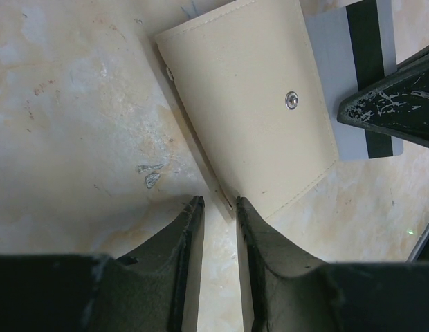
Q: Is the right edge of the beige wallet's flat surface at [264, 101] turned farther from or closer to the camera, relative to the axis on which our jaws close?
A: Farther
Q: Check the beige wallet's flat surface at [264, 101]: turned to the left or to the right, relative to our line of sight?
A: Right
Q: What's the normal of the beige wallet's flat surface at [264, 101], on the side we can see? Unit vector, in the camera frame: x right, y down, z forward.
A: [0.49, 0.15, -0.86]
